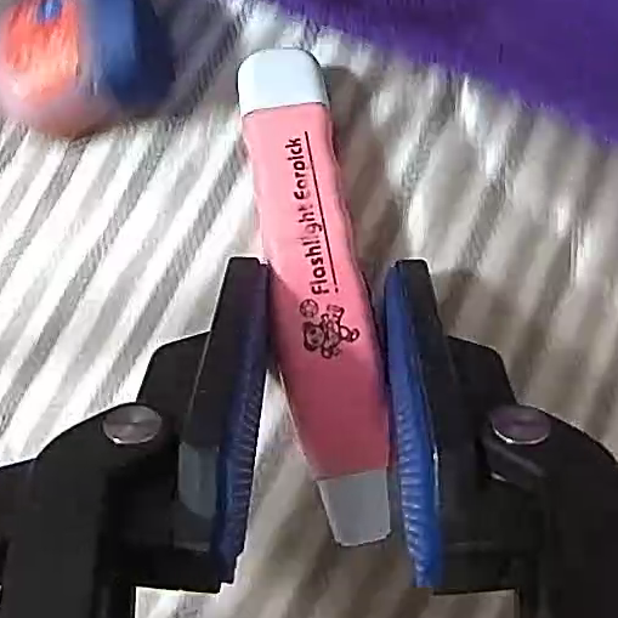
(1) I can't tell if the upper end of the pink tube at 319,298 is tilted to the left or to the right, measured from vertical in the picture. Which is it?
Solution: Left.
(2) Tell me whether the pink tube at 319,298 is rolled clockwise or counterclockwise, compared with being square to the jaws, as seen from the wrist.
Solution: CCW.
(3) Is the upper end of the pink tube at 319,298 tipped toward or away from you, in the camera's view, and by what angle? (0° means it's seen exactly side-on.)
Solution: 13 deg away.
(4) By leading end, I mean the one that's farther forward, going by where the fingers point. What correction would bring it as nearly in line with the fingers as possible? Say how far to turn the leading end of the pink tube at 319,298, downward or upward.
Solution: Turn it 48 deg down.
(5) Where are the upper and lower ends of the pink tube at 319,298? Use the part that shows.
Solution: 272,49 and 368,544
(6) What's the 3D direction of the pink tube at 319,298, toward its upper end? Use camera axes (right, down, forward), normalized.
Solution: (-0.18, -0.97, 0.18)
